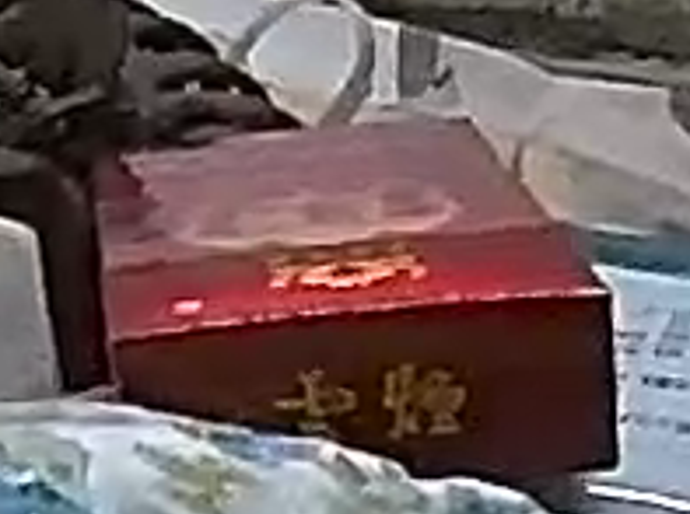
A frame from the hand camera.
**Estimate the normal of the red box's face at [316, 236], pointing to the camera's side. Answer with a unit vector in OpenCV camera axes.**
[-0.08, -0.95, -0.31]

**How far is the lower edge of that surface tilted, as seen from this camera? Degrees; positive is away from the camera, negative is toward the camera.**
-73

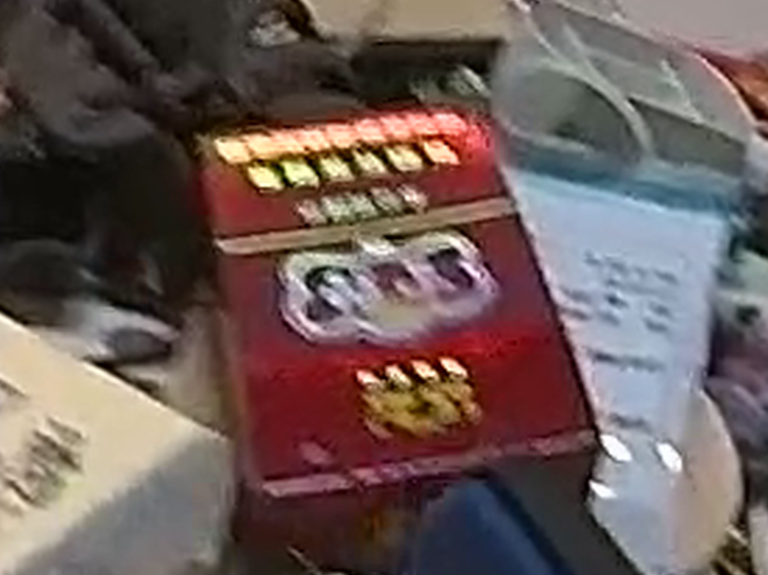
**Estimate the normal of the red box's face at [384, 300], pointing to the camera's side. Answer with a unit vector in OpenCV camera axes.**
[0.05, -0.70, -0.71]

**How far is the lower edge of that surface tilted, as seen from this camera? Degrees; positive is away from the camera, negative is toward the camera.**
-44

